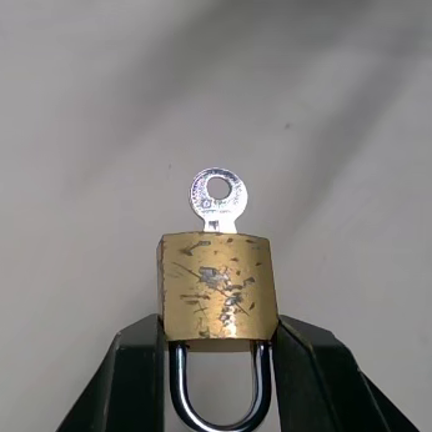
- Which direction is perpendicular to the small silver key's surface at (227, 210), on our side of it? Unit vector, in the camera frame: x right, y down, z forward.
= x=0.17, y=-0.51, z=-0.84
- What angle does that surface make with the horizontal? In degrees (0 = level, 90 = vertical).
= 12°
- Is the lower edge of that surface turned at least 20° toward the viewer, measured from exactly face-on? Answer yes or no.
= yes
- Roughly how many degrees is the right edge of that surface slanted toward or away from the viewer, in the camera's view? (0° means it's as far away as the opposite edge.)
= 13° away
